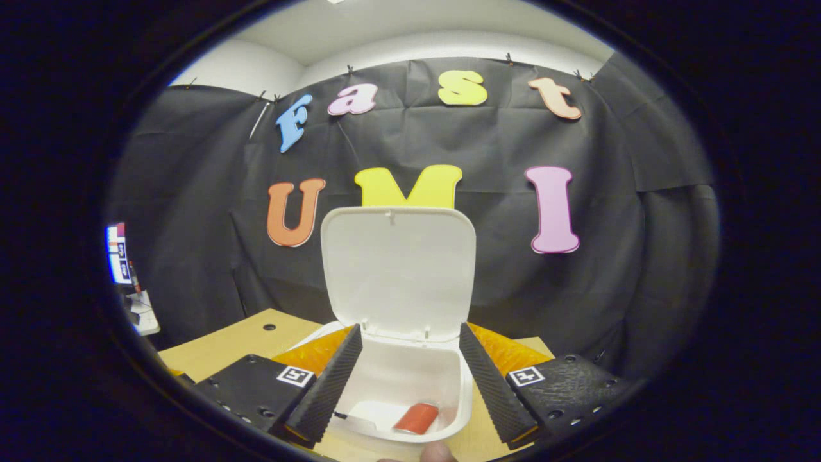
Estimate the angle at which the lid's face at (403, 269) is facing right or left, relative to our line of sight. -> 13° left.
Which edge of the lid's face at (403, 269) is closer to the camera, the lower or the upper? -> Upper.
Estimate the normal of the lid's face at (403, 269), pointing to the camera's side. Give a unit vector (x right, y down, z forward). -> [-0.18, 0.11, -0.98]
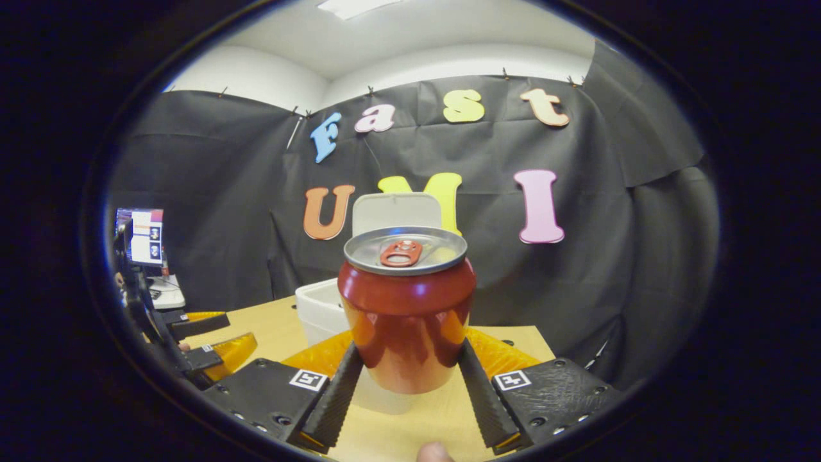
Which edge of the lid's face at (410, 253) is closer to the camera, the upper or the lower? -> Lower.
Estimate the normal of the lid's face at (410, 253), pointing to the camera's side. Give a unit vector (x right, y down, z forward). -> [-0.05, -0.94, -0.35]
